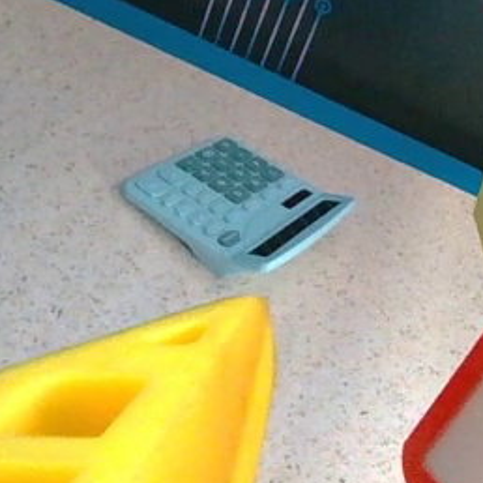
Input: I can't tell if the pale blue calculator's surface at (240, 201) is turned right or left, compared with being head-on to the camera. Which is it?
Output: Right.
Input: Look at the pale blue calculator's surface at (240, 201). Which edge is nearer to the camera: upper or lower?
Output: The lower edge.
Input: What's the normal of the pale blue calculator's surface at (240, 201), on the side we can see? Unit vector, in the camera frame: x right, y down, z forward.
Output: x=0.14, y=-0.75, z=-0.65
